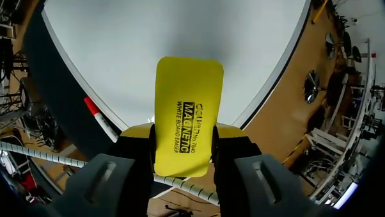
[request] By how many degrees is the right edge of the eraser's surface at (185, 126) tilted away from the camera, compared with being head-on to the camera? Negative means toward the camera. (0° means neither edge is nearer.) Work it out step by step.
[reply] Normal (right, down, forward): [0.15, 0.26, -0.95]
Result: 6
